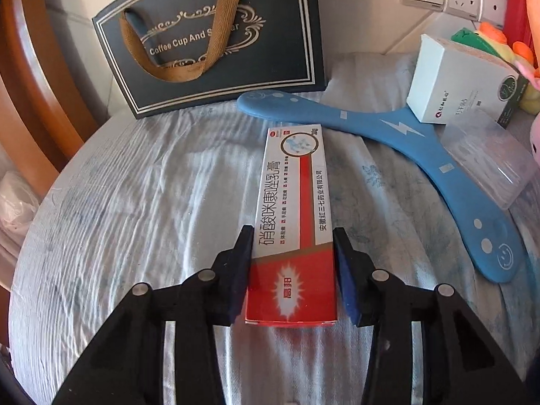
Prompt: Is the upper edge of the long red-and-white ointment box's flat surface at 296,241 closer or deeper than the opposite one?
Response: Deeper

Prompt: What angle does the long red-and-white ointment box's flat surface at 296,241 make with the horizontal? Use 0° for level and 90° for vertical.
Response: 3°

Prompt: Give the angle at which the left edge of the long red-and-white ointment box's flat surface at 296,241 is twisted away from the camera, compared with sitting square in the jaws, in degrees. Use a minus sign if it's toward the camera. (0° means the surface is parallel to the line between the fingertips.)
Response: 8

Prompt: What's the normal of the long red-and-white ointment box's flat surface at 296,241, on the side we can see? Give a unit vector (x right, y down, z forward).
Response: [-0.19, -0.57, -0.80]

